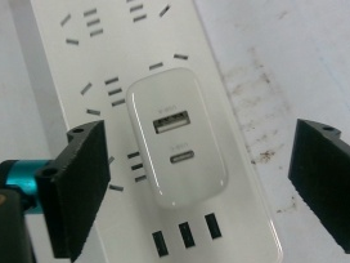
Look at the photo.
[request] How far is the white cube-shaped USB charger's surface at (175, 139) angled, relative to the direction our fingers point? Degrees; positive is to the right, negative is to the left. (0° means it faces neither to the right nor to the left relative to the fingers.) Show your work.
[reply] Normal (right, down, forward): (-0.05, -0.20, -0.98)
Fingers: (0.00, -0.23, 0.97)
Result: -3
